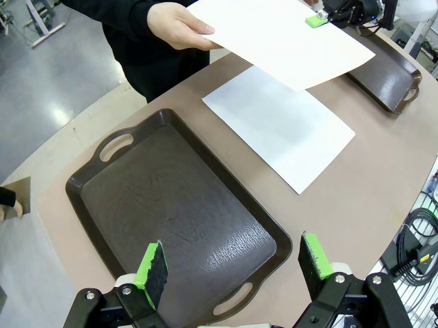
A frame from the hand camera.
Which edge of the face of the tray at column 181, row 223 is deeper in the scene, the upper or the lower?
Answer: upper
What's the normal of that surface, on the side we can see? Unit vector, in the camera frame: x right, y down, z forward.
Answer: (-0.02, -0.39, -0.92)
